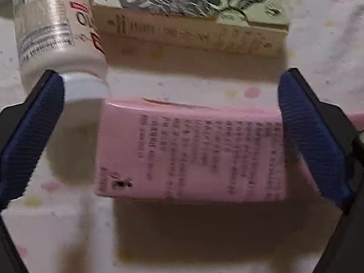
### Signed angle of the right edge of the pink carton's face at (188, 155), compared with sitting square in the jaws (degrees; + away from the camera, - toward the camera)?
1

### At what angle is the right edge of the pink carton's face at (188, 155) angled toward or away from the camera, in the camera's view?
Away from the camera by 5°

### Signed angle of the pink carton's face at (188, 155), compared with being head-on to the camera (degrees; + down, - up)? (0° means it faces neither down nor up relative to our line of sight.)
3

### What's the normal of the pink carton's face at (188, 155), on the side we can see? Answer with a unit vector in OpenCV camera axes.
[0.07, -0.01, -1.00]

